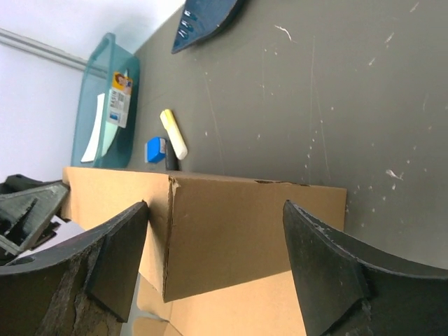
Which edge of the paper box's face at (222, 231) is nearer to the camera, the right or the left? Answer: left
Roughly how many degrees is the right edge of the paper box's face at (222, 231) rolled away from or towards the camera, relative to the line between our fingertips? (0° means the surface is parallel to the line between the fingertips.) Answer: away by 40 deg
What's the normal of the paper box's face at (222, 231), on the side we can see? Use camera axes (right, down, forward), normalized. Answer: (0.66, 0.04, -0.75)
